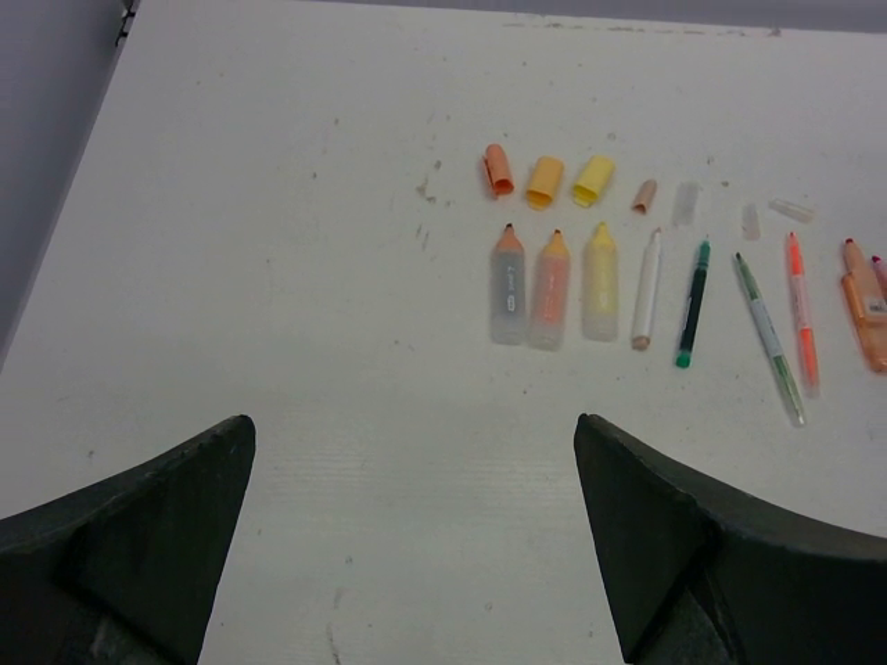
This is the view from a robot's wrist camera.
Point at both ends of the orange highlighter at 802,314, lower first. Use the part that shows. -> 813,395 and 791,233
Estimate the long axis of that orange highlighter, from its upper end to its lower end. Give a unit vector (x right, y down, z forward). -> (-0.14, 0.91, -0.39)
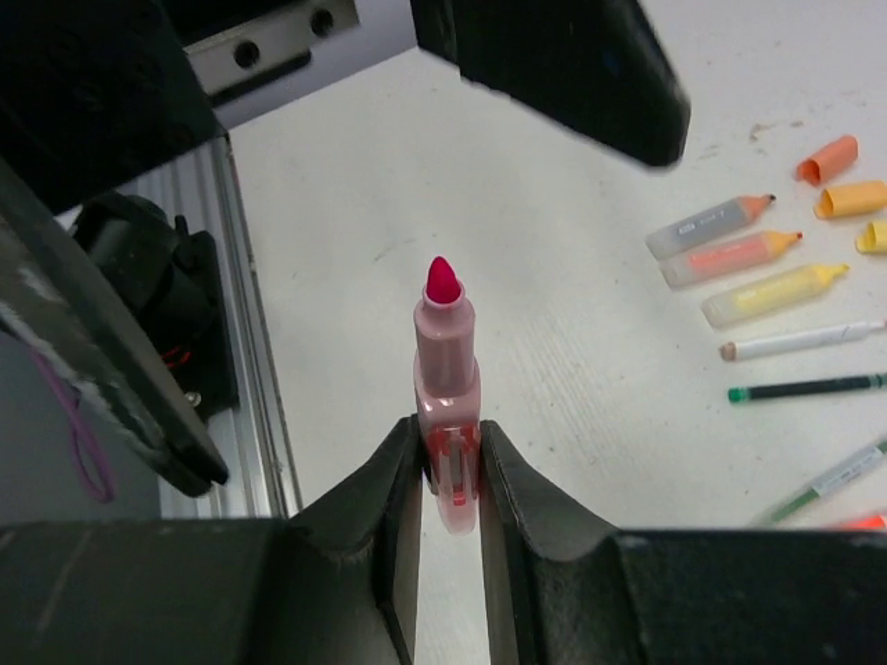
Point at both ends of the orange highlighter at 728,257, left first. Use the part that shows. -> 663,277 and 802,234
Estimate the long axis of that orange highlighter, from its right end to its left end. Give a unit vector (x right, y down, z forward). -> (-0.95, 0.30, 0.13)
